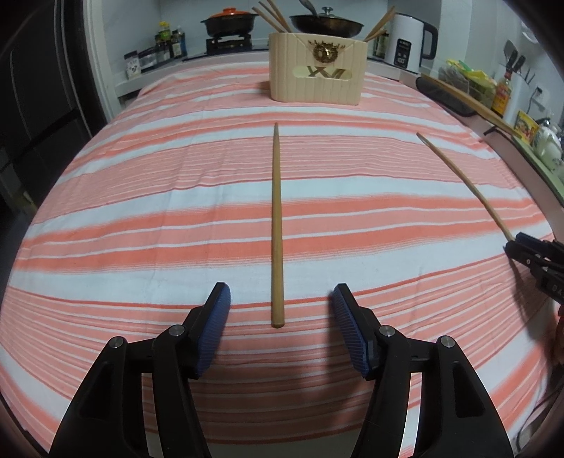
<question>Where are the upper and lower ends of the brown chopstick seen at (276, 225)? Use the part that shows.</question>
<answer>(275, 122) and (278, 328)</answer>
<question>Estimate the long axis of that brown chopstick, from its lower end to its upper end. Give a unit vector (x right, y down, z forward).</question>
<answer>[-0.02, -0.78, 0.62]</answer>
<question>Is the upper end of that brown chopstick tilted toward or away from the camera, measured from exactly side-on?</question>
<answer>away</answer>
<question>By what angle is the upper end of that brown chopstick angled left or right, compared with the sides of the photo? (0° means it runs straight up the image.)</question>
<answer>left by 1 degree</answer>
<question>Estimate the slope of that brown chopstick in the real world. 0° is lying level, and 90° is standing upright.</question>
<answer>1 degree</answer>
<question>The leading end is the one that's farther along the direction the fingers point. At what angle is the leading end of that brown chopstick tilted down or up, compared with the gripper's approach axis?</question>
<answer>up by 37 degrees</answer>
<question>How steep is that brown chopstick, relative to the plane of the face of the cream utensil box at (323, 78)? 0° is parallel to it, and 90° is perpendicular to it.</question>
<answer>86 degrees</answer>
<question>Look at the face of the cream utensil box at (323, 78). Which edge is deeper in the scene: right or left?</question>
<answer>right</answer>
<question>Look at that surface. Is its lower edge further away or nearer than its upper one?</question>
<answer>further away</answer>
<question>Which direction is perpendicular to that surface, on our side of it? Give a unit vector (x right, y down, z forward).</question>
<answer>[0.09, 0.77, -0.64]</answer>
